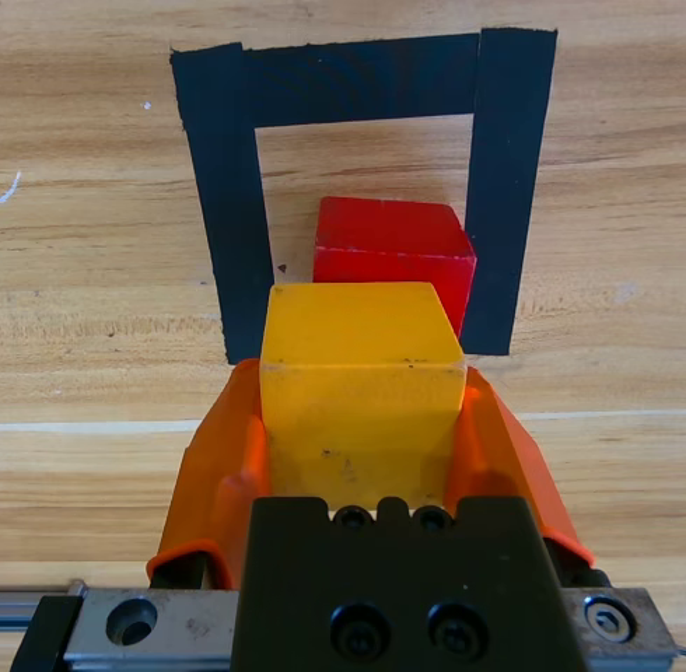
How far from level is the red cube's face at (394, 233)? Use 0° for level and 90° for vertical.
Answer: 89 deg
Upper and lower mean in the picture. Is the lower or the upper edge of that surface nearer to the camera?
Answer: Lower
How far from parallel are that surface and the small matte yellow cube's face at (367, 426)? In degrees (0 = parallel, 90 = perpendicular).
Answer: 83 deg
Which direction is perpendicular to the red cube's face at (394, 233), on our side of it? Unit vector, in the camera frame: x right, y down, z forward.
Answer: [0.06, -0.84, -0.54]
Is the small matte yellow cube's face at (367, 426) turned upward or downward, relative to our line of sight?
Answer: Down
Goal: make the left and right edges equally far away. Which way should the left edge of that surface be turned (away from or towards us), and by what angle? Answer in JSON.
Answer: {"turn": "away", "degrees": 6}
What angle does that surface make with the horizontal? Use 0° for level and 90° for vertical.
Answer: 7 deg
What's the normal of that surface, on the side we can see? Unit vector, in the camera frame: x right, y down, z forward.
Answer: [0.05, 0.44, -0.90]
